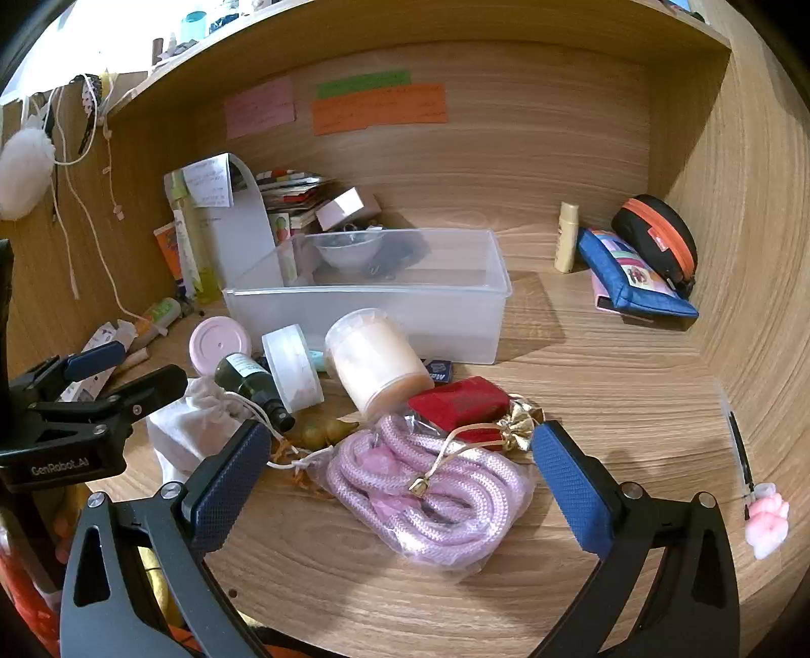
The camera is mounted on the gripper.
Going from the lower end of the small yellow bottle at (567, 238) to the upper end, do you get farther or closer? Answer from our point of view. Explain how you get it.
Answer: Ends: upper (570, 203); lower (562, 273)
Axis, lower to upper (right, down, forward): [-0.08, -0.81, -0.57]
Result: Closer
